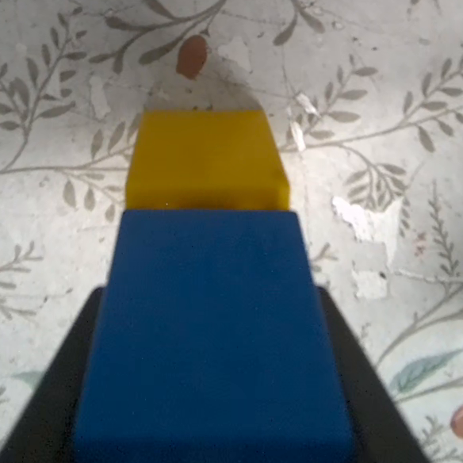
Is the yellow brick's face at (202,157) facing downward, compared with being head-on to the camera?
No
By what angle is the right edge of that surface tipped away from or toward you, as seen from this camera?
4 degrees toward
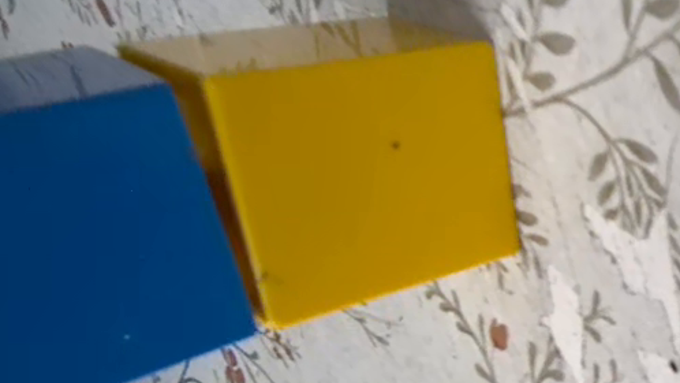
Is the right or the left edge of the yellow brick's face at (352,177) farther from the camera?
Right
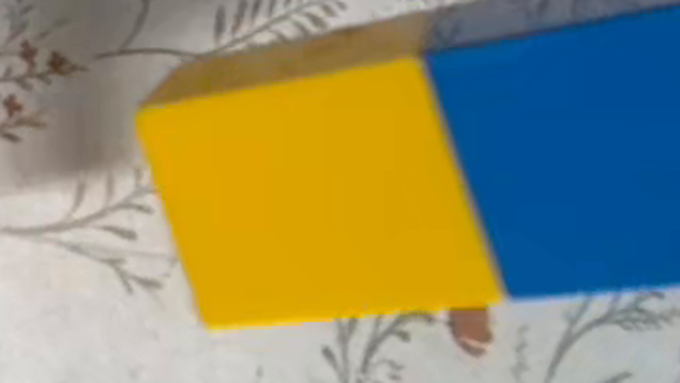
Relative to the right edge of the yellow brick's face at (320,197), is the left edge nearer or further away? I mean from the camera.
Further away
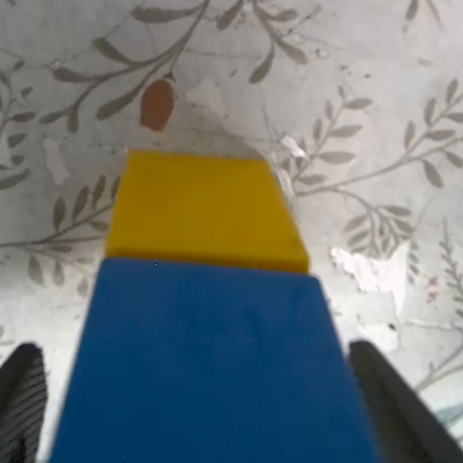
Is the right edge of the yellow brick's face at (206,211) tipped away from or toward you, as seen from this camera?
Away
